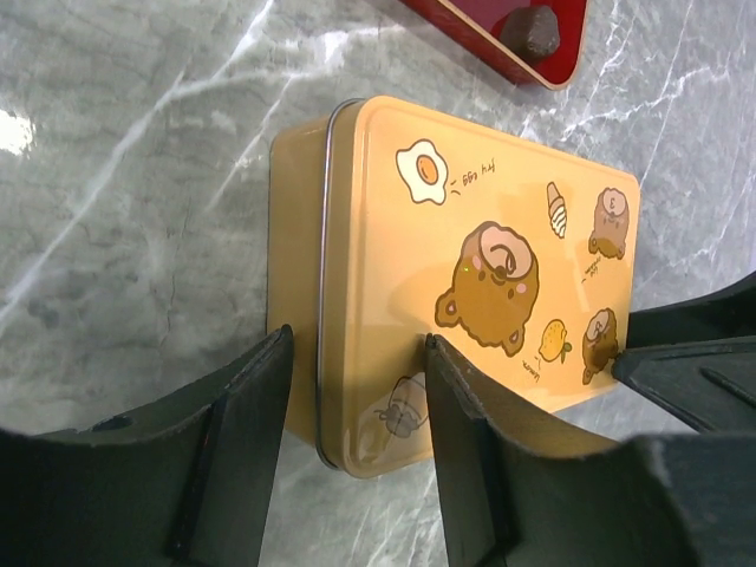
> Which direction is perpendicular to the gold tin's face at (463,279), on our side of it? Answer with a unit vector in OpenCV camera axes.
(0.62, 0.09, -0.78)
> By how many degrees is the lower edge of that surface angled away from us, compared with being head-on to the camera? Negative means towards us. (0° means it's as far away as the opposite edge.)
7
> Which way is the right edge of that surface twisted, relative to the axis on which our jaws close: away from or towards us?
Away
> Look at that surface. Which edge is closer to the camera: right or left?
Left
